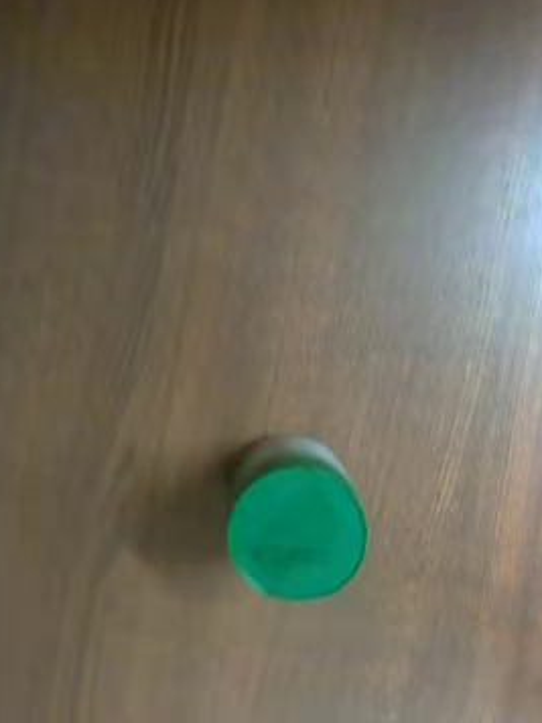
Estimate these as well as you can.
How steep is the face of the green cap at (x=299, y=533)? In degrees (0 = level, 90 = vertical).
1 deg.
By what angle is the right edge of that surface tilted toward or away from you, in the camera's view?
Away from me by 3 deg.
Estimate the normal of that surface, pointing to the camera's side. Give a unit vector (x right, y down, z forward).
(0.01, 0.07, -1.00)
